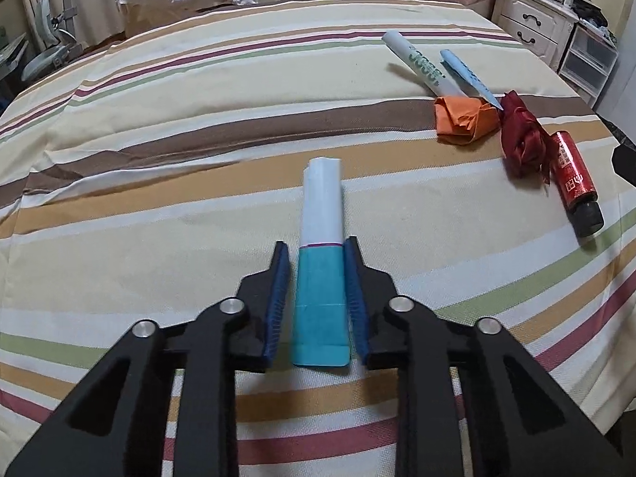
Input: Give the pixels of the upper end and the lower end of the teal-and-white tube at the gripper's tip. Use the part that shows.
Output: (x=323, y=157) and (x=319, y=367)
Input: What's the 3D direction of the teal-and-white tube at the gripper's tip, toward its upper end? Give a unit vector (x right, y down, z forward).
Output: (0.02, -0.91, 0.42)
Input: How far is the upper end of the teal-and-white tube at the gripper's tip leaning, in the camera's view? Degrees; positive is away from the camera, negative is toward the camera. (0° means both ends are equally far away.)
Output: 23
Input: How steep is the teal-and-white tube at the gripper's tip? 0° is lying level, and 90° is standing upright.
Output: 2°.
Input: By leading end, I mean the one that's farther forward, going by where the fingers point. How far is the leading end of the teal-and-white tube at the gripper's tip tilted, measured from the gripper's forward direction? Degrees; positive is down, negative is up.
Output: -38
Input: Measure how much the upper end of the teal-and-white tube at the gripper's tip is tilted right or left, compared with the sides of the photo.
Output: Right by 1°.
